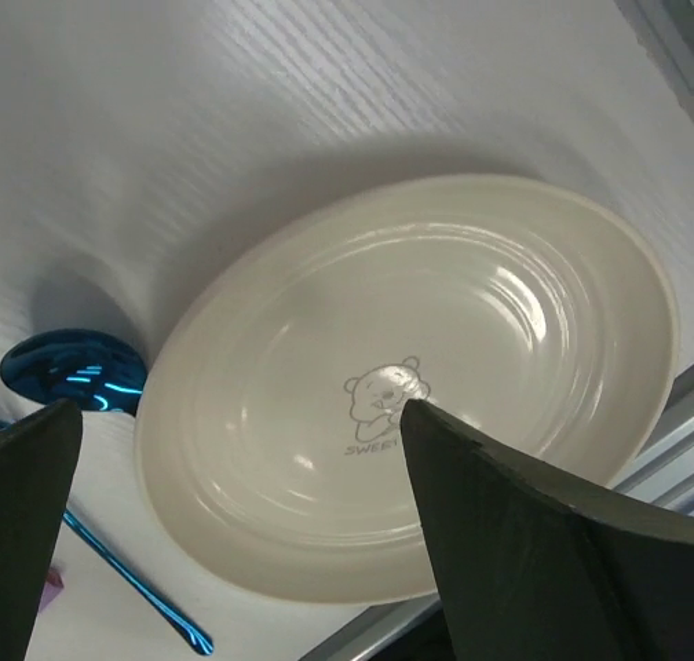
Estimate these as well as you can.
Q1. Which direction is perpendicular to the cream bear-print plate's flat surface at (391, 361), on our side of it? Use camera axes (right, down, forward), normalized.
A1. (0.28, 0.51, -0.81)

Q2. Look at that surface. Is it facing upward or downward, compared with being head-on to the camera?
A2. downward

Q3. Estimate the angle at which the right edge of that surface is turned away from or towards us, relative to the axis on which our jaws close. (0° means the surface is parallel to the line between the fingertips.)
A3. 8 deg away from us

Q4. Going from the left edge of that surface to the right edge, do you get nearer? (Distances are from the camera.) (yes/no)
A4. no

